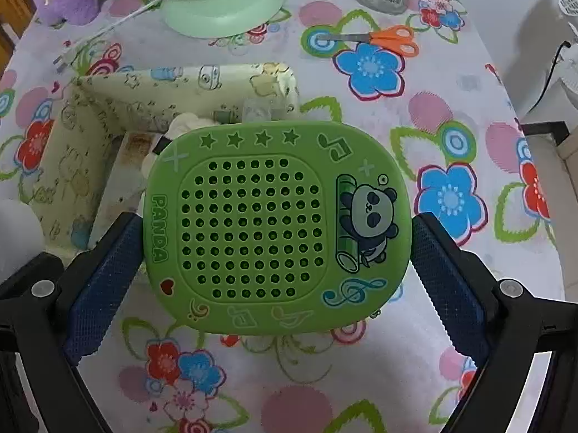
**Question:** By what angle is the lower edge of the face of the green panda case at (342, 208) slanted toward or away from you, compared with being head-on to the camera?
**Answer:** Toward by 4°.

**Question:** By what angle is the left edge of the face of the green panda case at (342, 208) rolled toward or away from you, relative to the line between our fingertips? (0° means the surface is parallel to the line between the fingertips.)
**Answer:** Away by 1°.

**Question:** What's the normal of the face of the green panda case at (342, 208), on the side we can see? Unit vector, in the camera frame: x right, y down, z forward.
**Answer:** (0.02, -0.05, -1.00)

